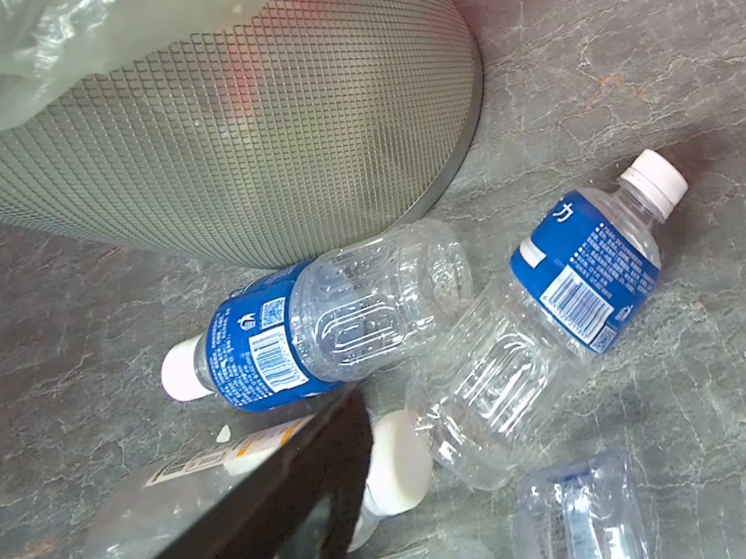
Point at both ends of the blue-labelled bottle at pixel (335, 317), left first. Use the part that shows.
(164, 394) and (465, 258)

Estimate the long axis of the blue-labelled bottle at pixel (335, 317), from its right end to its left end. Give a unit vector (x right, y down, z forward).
[-0.85, 0.34, 0.41]

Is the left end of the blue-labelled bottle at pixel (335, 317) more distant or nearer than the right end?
more distant

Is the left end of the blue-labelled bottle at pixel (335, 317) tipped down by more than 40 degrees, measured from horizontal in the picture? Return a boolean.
false

